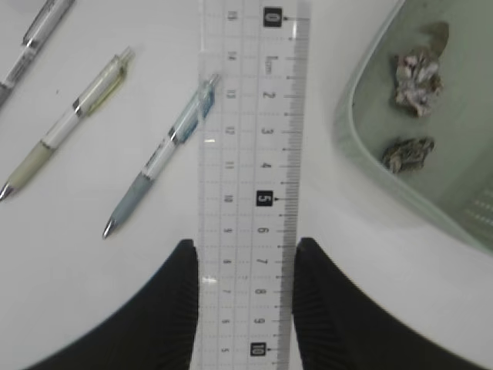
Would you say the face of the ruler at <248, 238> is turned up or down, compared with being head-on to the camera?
Down.

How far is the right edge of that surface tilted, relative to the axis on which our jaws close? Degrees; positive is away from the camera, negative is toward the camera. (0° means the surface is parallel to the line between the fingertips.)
0

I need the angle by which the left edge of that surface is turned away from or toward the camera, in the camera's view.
Toward by 2 deg.

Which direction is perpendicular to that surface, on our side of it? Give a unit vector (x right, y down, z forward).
x=0.03, y=0.20, z=-0.98

